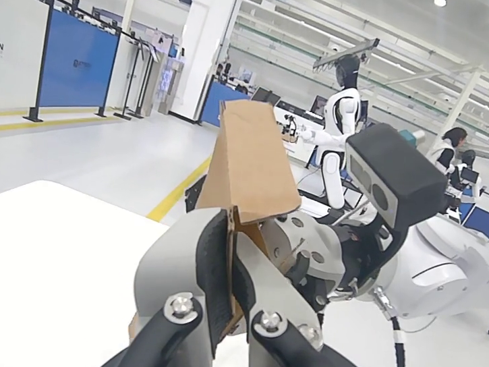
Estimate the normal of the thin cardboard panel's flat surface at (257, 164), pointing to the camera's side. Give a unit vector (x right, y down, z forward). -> (0.17, -0.65, -0.74)
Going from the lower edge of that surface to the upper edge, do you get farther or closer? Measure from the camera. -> Farther
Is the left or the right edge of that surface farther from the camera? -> Right
